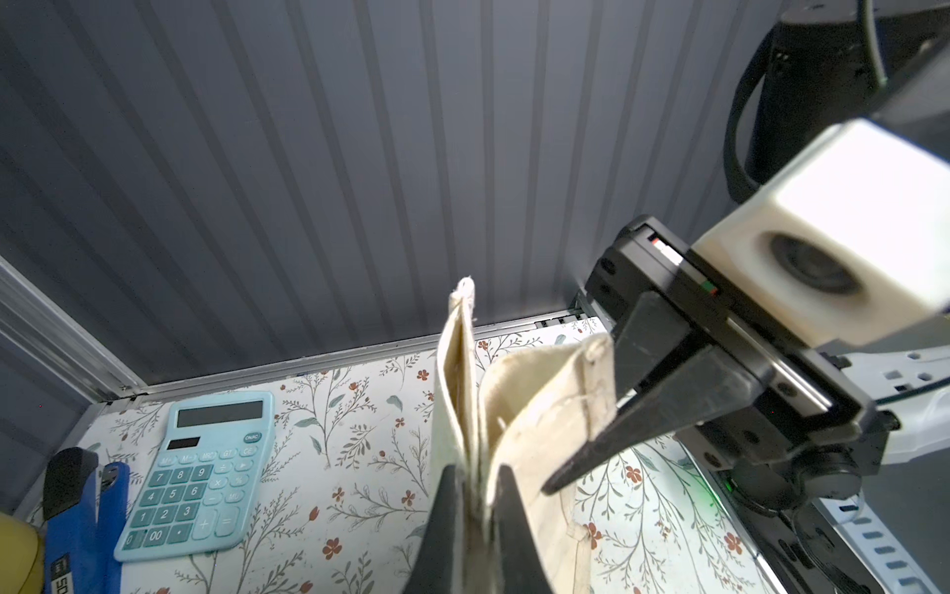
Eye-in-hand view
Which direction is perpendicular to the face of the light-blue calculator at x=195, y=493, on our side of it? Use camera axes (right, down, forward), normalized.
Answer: [-0.01, -0.66, -0.75]
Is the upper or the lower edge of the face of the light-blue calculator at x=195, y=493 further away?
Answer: upper
